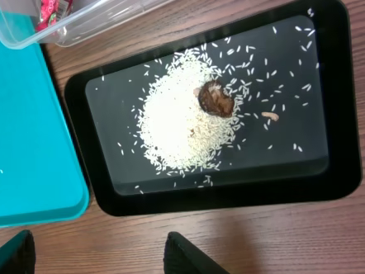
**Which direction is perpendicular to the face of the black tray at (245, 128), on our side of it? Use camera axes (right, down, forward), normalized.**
x=-0.07, y=0.26, z=-0.96

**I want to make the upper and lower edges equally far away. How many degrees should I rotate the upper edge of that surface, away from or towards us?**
Turn it 14° away from us.

